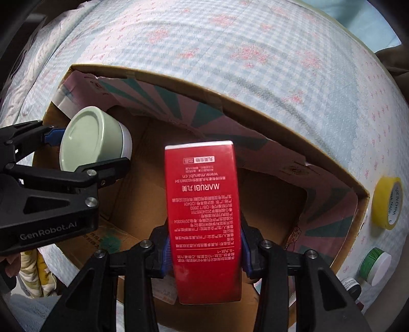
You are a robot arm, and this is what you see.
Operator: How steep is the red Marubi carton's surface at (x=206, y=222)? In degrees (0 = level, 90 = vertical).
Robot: 7°.
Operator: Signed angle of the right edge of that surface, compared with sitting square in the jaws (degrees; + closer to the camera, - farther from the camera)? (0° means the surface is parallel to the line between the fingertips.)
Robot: 2
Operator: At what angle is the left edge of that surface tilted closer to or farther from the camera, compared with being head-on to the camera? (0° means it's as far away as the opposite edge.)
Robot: Farther by 1°.
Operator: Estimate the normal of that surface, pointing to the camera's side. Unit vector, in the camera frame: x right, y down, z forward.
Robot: (-0.03, -0.18, -0.98)
